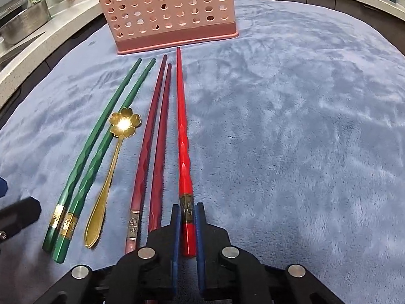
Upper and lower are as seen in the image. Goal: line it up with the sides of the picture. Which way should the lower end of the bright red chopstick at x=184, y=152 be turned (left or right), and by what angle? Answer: Turn it 3 degrees left.
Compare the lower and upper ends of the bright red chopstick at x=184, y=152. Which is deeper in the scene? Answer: The upper end.
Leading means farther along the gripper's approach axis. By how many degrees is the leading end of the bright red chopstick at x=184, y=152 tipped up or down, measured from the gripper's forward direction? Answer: 39 degrees up.
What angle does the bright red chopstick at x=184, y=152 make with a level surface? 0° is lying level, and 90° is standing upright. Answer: 1 degree.
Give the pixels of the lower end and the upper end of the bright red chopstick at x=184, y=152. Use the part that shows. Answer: x=190, y=257 and x=178, y=48
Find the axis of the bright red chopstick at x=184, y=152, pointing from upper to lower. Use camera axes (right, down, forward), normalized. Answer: [0.10, 0.79, -0.61]
